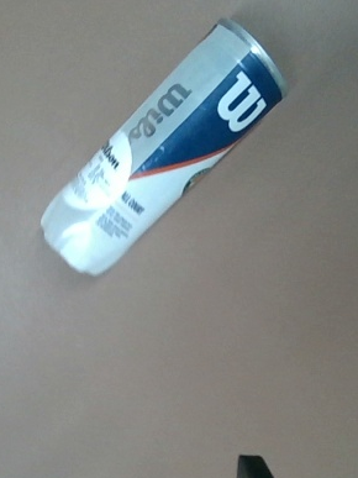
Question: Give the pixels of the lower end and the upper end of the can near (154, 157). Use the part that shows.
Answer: (62, 257) and (258, 43)

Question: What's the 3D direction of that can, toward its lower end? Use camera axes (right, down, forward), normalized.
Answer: (-0.70, 0.70, 0.13)

